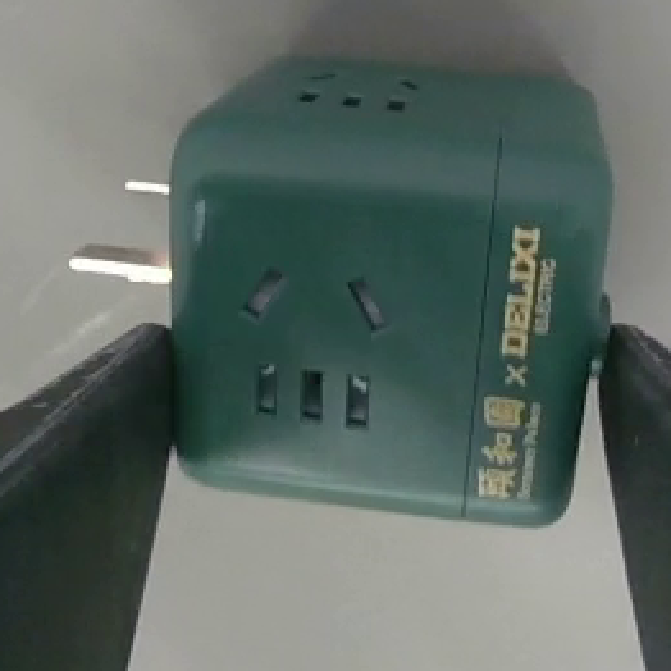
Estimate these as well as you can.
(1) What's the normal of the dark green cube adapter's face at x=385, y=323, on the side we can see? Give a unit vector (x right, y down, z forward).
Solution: x=-0.18, y=0.35, z=-0.92
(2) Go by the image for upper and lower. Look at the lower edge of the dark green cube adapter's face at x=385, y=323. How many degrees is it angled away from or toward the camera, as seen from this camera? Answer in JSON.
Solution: {"direction": "away", "degrees": 20}
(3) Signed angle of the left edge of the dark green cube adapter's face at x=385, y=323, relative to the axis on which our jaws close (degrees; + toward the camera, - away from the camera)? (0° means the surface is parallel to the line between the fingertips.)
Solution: -7
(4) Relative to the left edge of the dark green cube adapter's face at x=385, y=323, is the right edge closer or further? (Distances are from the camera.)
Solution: Closer
